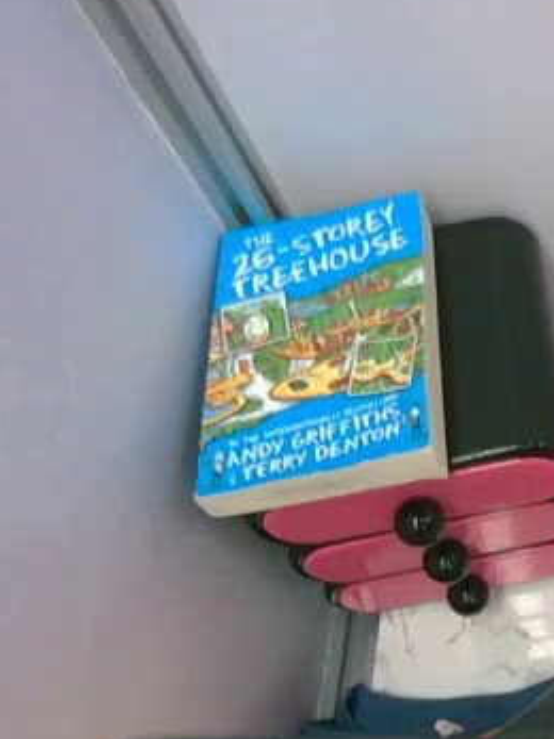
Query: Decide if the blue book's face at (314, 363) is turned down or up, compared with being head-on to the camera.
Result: up
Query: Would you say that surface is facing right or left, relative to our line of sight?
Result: left
